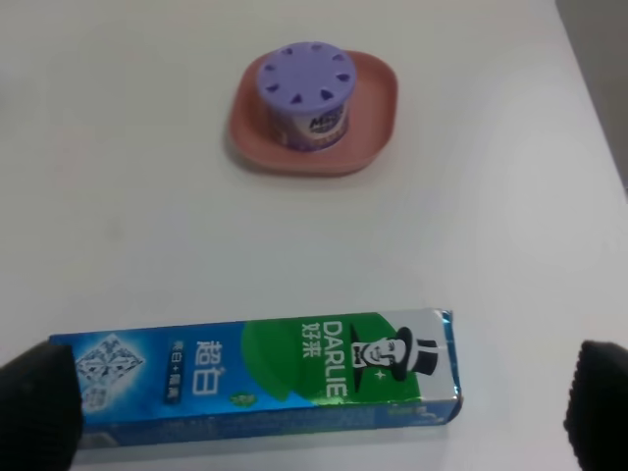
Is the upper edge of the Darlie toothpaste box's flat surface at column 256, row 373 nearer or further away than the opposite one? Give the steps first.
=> Normal (right, down, forward): [-0.04, -0.57, -0.82]
Result: further away
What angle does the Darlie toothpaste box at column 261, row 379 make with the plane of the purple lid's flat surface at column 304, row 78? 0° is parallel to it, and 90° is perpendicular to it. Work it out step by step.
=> Ends: right column 458, row 366; left column 48, row 396
Axis, left to right (right, down, forward): [1.00, -0.07, 0.00]
Other normal: [-0.03, -0.53, -0.85]
Result: 1°
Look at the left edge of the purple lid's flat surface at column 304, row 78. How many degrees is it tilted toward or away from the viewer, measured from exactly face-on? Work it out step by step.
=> Normal (right, down, forward): [-0.03, -0.53, -0.85]
Result: away by 3°
